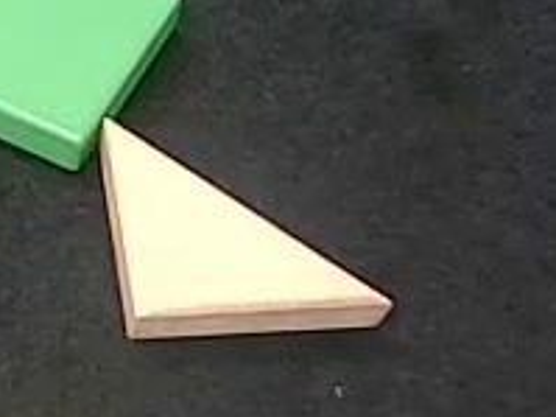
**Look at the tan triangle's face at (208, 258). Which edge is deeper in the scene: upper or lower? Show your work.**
Normal (right, down, forward): x=0.23, y=-0.52, z=-0.82
Result: Upper.

